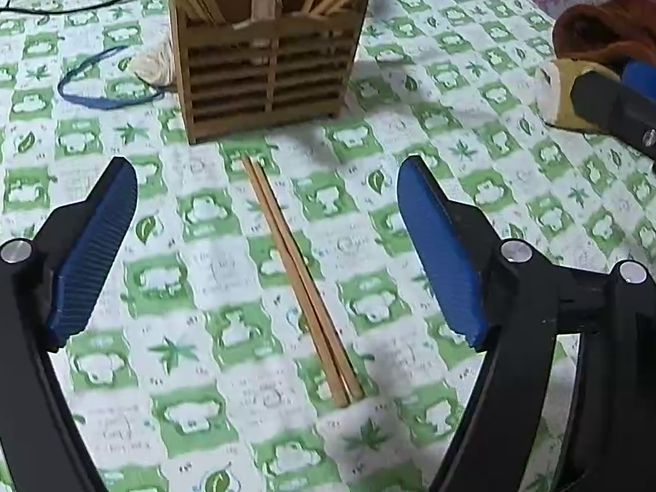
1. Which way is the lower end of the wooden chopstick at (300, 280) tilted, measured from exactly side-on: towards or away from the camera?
towards the camera
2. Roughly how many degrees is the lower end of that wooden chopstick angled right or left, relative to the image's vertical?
23 degrees right
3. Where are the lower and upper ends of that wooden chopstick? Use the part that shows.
(354, 402) and (249, 153)
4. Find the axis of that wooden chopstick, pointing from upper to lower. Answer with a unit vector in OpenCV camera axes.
(0.39, 0.84, -0.37)
